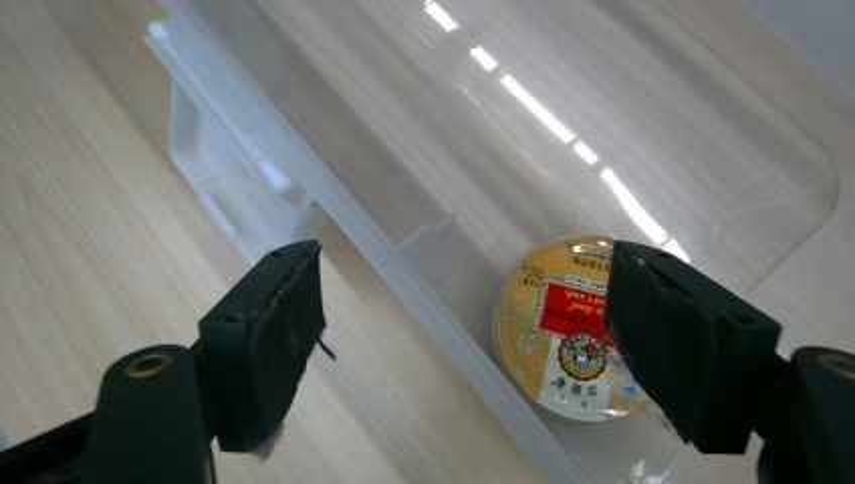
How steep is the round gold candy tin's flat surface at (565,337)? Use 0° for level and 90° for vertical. 3 degrees
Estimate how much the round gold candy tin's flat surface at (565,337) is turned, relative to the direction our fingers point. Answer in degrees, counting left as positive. 7
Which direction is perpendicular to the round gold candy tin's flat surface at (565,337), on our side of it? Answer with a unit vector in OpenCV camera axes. [-0.10, -0.19, -0.98]
